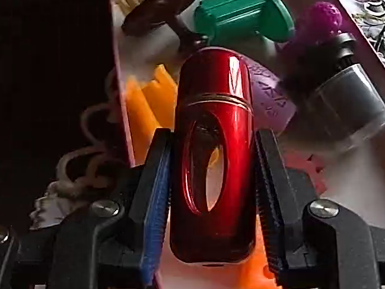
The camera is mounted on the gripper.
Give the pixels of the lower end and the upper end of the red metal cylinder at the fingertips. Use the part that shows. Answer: [213, 263] and [214, 47]
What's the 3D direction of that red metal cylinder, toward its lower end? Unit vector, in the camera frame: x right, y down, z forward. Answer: x=-0.03, y=0.92, z=-0.40
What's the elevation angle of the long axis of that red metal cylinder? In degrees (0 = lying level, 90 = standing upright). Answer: 6°
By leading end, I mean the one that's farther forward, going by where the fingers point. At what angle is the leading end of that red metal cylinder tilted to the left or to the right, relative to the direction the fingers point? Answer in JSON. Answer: {"direction": "right", "degrees": 1}
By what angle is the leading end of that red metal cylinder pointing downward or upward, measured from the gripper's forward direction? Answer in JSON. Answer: {"direction": "up", "degrees": 35}
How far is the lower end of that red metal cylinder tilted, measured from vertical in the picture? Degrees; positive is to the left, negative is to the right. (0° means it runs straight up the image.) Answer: 0
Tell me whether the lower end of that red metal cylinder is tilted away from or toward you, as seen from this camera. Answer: Toward
